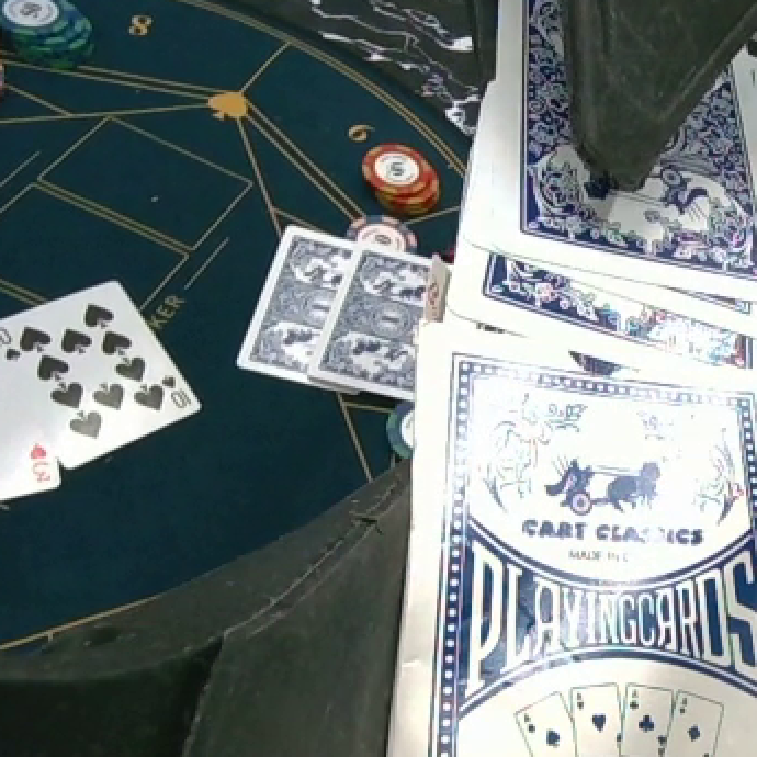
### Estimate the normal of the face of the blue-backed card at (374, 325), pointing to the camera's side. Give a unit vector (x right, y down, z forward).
(-0.03, -0.43, -0.90)

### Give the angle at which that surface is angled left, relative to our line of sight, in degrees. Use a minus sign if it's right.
2

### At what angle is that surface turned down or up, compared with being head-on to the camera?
29° up

